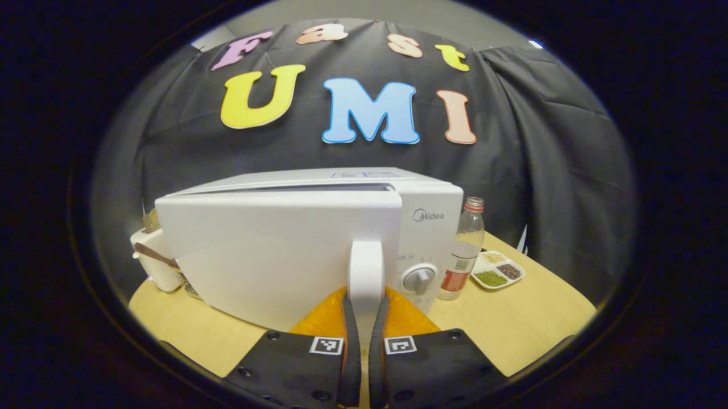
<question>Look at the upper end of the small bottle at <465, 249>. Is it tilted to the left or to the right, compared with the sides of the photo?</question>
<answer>Right</answer>
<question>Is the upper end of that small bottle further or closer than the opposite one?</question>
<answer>Closer</answer>
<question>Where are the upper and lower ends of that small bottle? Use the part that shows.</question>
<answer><475, 197> and <448, 300></answer>
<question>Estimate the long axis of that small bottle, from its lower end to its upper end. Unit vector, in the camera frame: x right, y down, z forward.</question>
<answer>x=-0.04, y=-0.97, z=-0.24</answer>
